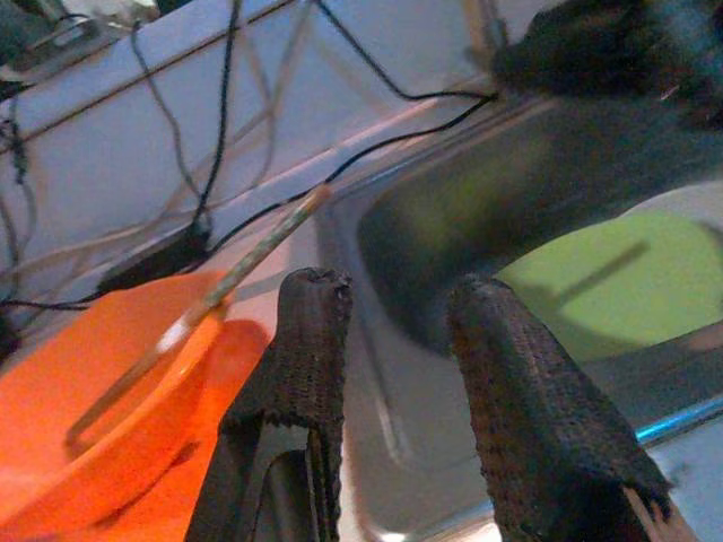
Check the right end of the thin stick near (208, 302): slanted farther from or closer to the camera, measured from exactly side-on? Closer to the camera
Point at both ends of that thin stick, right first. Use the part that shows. (327, 187) and (63, 443)
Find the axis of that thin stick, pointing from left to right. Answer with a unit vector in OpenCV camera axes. (0.71, -0.60, -0.36)
